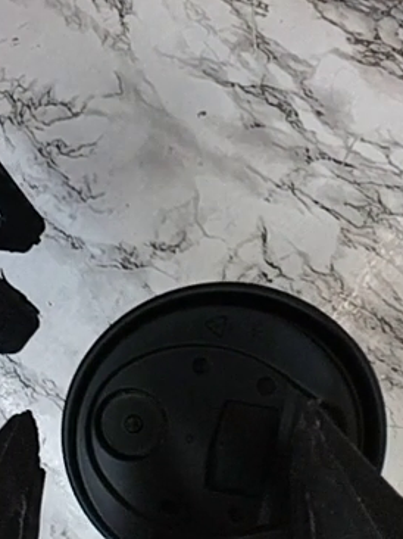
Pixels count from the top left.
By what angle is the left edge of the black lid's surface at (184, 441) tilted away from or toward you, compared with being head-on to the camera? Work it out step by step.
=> Normal (right, down, forward): x=-0.16, y=-0.24, z=-0.96
Result: 11 degrees away from me
